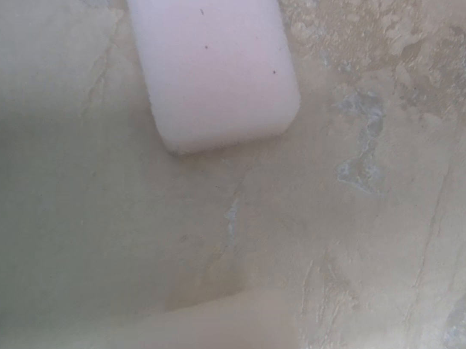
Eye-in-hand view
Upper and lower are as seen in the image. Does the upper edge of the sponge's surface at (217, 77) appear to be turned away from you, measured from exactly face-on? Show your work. Normal (right, down, forward): x=0.06, y=-0.23, z=-0.97
Result: yes
